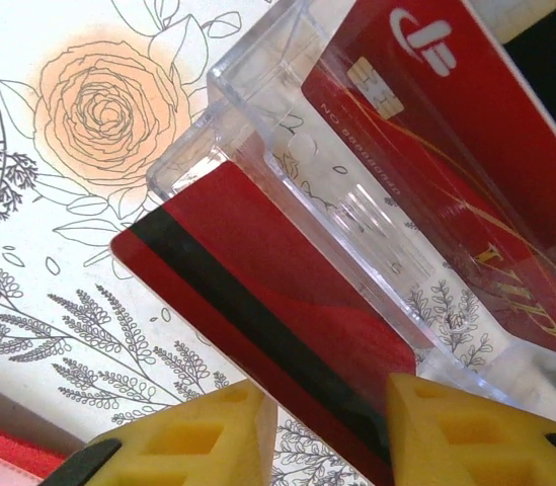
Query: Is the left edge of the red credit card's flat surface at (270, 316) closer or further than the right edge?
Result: Closer.
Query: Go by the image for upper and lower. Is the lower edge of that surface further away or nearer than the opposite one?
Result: Nearer.
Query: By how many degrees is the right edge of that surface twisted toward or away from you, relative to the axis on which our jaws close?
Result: Away from me by 46 degrees.
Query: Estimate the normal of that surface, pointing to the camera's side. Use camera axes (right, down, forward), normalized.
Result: x=0.66, y=-0.56, z=-0.50
